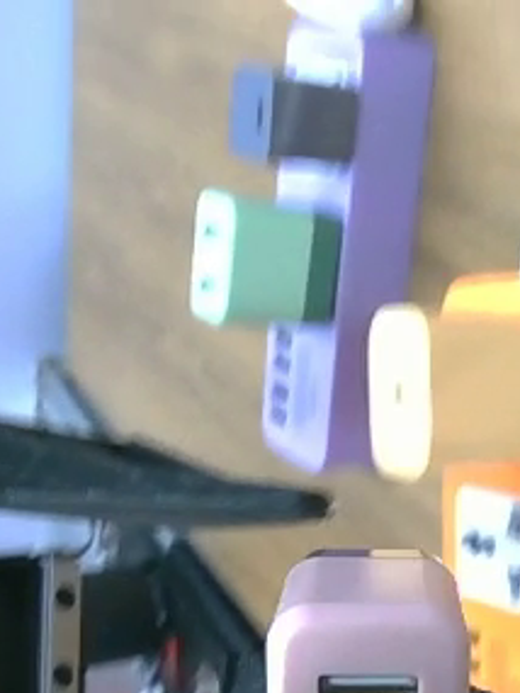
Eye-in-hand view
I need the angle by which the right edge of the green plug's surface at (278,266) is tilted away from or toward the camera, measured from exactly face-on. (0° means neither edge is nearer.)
away by 29°

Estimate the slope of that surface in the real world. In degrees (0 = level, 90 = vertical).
88°

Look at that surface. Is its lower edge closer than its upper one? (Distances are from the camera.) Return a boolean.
false

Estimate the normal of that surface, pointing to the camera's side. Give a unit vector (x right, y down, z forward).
(0.46, 0.23, -0.86)

